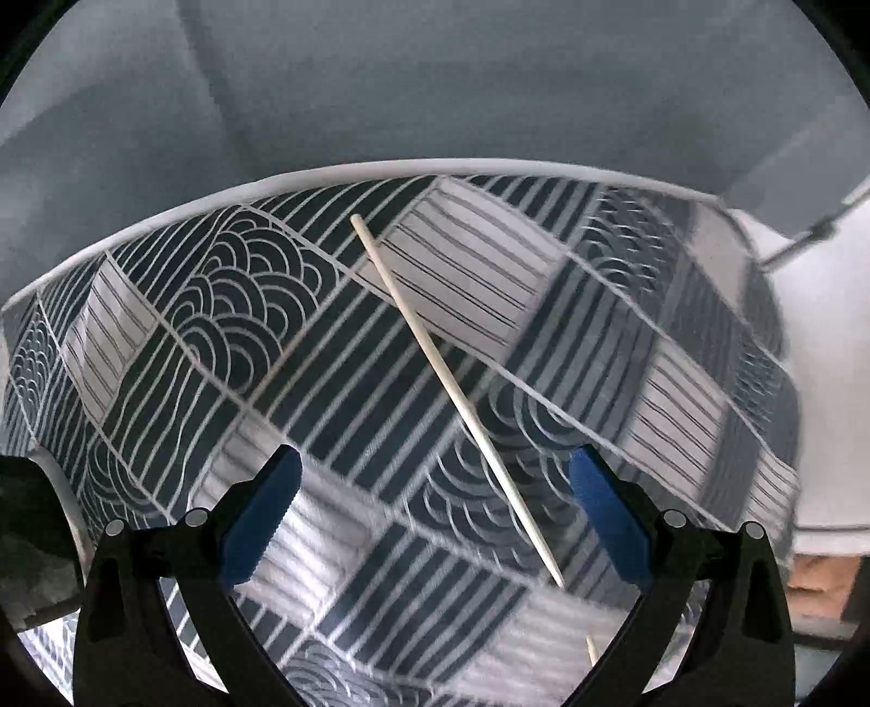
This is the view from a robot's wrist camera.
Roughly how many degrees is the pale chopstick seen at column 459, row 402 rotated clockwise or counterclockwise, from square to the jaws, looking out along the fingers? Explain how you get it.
Ends: upper column 352, row 215; lower column 565, row 586
Axis, lower to upper (right, down, forward): [-0.49, -0.86, 0.15]
Fingers: [-0.01, -0.26, 0.97]
Result: 32° counterclockwise

